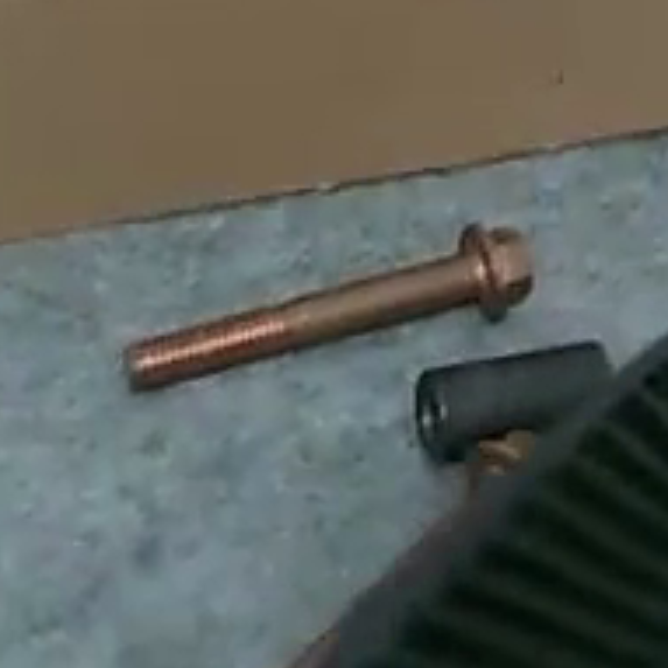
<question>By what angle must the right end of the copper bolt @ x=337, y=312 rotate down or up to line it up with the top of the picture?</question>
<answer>turn it 15° down</answer>
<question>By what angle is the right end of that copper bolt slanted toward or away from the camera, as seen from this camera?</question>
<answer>13° away</answer>
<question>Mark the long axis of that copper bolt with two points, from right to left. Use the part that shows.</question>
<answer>x=530, y=261 and x=125, y=369</answer>
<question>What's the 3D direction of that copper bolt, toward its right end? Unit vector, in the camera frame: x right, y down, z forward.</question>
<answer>(0.95, -0.24, 0.21)</answer>
